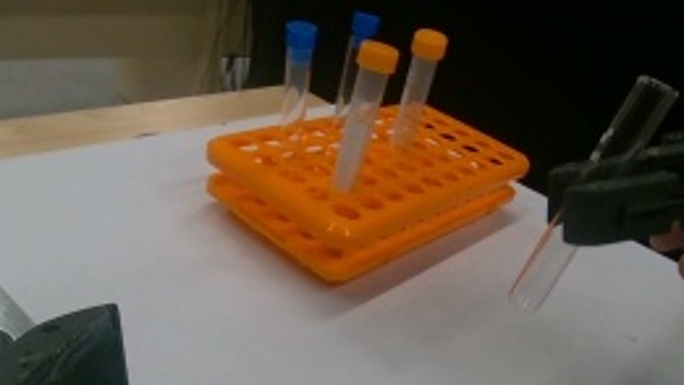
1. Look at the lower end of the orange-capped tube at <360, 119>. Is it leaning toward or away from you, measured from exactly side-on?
away from me
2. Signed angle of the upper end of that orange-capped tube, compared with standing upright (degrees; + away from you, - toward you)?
3
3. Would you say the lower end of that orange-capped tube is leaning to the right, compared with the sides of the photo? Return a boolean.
false
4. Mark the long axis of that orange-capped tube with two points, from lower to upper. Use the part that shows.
<341, 190> and <381, 42>
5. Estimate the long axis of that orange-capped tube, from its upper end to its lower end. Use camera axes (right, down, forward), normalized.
[-0.24, 0.89, 0.38]
